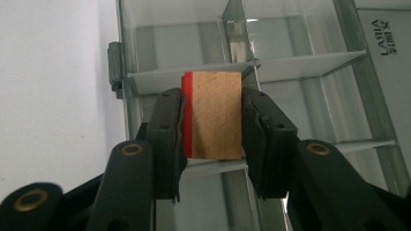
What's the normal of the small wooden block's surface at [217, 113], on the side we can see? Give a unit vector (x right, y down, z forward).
x=0.08, y=0.02, z=-1.00
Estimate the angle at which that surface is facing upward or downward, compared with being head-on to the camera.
downward by 1°
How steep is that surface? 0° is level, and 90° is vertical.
11°
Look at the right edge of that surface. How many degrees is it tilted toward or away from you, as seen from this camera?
away from me by 7°
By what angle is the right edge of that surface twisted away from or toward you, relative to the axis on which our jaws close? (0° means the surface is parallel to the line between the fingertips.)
away from me by 1°
